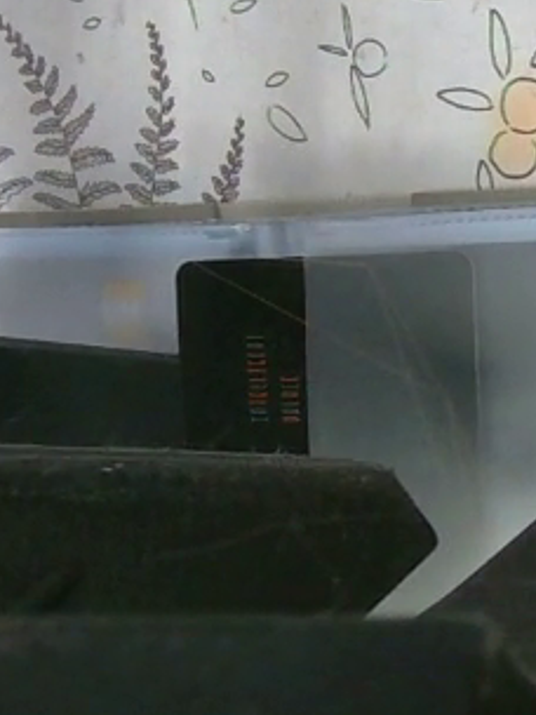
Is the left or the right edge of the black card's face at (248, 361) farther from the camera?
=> left
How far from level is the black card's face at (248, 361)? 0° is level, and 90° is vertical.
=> 8°
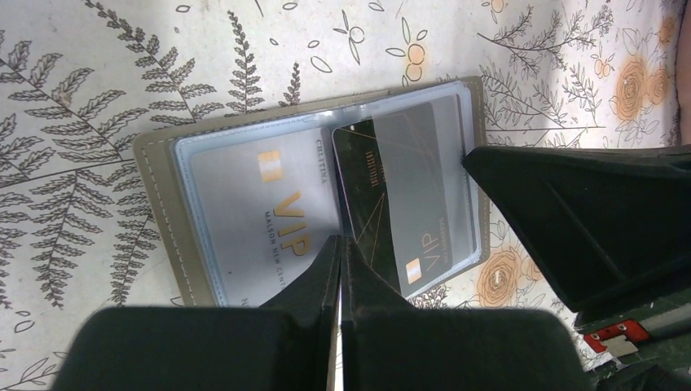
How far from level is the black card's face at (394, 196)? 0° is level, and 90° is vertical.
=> 5°
